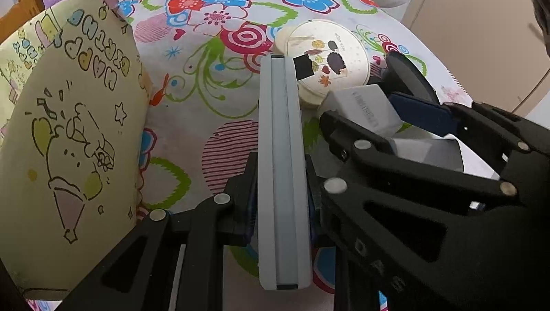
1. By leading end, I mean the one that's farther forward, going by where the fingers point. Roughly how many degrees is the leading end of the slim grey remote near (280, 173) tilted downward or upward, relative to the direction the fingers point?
39° up.
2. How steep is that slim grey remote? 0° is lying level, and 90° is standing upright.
0°.
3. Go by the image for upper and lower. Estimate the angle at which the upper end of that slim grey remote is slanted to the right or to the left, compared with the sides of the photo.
2° left.
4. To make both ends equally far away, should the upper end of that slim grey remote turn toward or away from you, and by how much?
Turn it 24° toward me.
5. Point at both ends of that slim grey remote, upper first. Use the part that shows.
(276, 54) and (284, 290)
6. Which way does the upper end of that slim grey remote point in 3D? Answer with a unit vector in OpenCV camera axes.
[-0.02, -0.93, 0.37]
